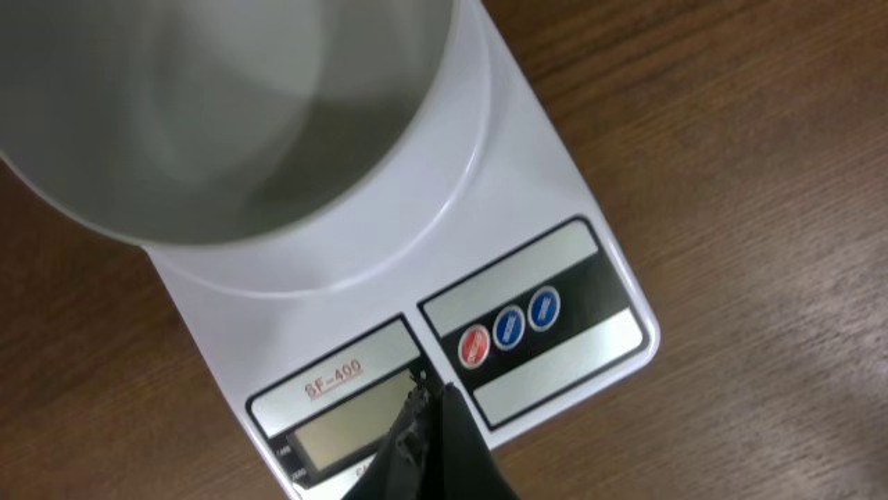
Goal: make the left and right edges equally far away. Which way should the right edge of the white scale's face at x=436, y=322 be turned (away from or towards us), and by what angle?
Turn it away from us by 1 degree.
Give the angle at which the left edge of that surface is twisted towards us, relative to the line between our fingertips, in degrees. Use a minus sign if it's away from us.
0
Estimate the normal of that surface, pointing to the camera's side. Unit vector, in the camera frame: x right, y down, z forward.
[0.00, 0.07, -1.00]
